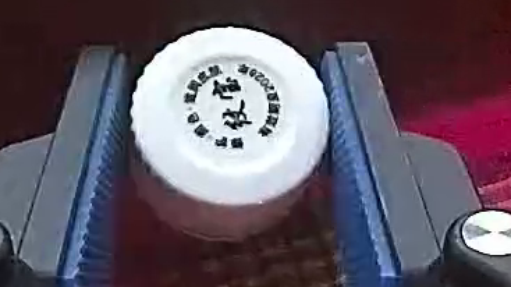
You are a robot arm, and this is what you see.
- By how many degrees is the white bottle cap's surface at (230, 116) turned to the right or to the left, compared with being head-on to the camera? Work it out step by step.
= Normal (right, down, forward): [0.07, -0.30, -0.95]
Result: 3 deg right
